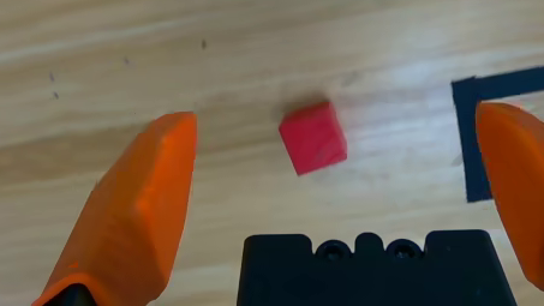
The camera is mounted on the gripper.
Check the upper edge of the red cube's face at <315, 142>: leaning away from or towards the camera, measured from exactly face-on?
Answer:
towards
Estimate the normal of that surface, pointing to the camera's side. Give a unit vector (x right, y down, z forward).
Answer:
[-0.17, 0.27, -0.95]
